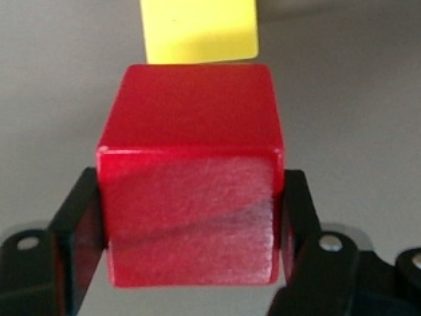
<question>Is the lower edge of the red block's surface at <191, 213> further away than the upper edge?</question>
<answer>Yes.</answer>
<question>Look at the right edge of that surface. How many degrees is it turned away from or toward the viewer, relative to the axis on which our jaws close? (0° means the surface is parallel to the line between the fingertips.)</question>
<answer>0°.</answer>
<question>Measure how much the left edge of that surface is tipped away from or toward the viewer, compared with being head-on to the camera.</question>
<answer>Away by 4°.</answer>
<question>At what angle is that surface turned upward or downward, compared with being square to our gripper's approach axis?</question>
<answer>Down by 10°.</answer>
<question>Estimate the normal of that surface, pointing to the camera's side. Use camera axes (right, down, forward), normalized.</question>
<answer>x=-0.03, y=0.53, z=-0.85</answer>
